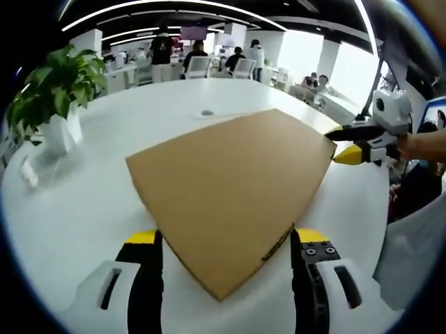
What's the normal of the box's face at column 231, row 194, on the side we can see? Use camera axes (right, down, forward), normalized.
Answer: (0.12, -0.68, -0.72)
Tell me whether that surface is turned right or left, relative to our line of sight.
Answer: right
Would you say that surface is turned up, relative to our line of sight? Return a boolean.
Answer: true
